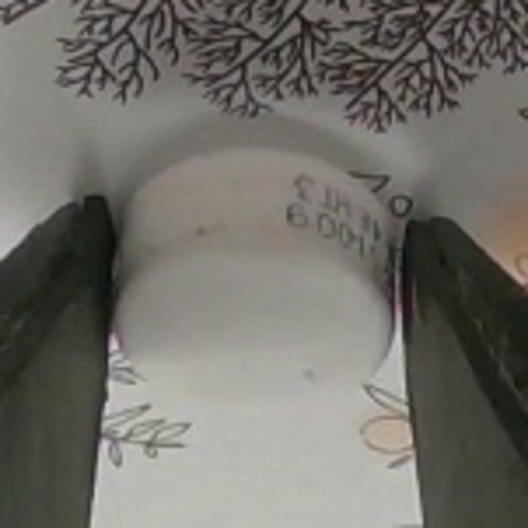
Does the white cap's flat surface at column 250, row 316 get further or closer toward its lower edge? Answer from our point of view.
Further
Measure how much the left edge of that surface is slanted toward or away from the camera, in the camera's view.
4 degrees away from the camera
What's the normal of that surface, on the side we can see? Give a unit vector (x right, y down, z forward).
[-0.03, 0.72, -0.69]
